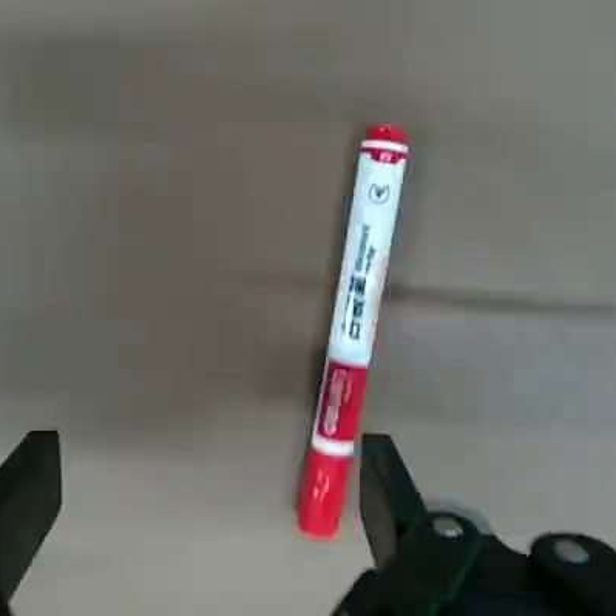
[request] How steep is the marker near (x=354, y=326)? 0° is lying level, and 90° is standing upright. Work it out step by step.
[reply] Ends: upper (x=387, y=125); lower (x=318, y=537)
Axis, lower to upper (right, down, forward): x=0.15, y=-0.96, z=-0.22
Up: x=0.12, y=0.16, z=-0.98
Result: 5°
